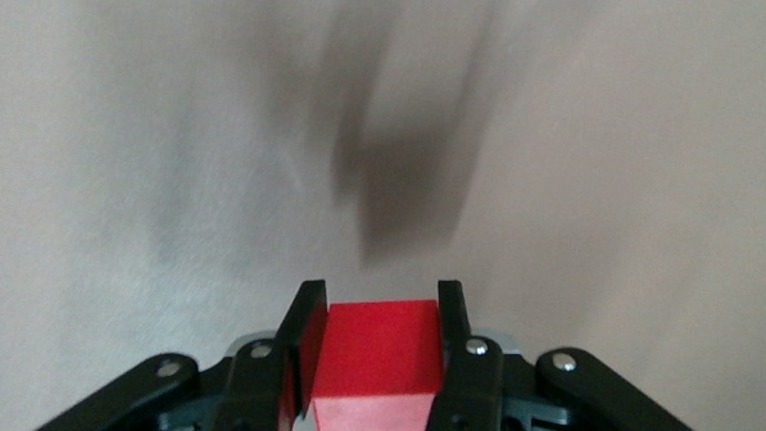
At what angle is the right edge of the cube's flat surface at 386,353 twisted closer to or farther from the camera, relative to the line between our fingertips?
closer to the camera by 1°
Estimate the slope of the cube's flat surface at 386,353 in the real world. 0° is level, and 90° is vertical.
86°
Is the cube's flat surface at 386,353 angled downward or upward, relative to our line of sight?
upward
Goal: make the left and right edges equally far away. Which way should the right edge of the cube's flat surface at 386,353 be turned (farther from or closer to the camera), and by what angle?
turn it farther from the camera by 5°
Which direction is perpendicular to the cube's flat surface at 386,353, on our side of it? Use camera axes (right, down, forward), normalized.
[-0.06, -0.81, -0.59]
